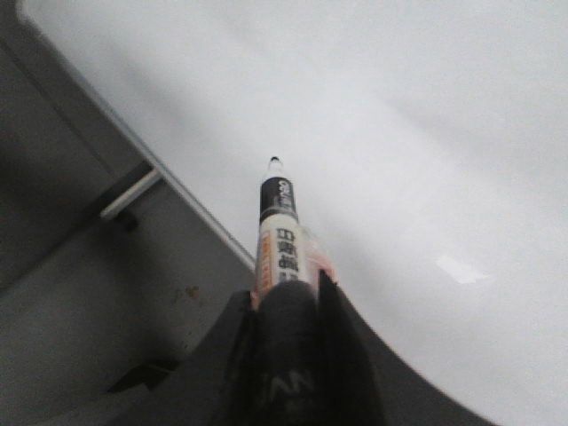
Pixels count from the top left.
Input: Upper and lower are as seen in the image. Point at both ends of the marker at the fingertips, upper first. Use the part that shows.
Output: 275,157 and 284,300
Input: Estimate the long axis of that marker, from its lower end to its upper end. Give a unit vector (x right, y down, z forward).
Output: [-0.04, -0.55, 0.84]
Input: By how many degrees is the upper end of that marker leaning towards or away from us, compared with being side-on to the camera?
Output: 57° away from us.
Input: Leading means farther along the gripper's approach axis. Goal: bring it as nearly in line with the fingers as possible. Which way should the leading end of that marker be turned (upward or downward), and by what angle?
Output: Turn it 11° downward.
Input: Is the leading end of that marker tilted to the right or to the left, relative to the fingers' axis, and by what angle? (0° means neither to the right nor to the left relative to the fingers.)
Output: 2° to the left.
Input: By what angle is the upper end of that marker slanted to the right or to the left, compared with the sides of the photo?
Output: 3° to the left.
